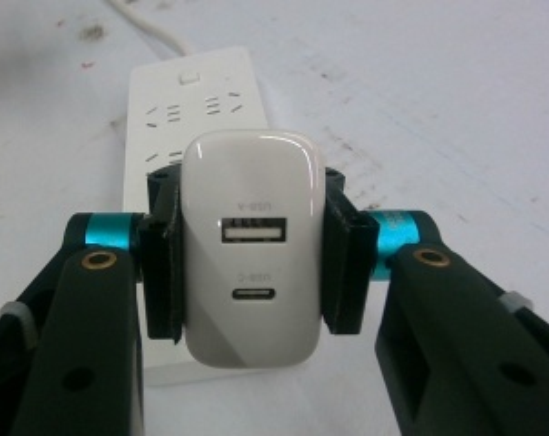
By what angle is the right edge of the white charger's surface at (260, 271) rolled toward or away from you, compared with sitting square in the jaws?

Toward me by 3°.

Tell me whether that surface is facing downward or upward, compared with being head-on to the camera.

Downward.

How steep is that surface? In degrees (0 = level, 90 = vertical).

40°.

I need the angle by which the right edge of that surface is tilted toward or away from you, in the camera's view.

Away from me by 5°.

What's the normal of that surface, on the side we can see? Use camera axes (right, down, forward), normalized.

[0.12, 0.07, -0.99]

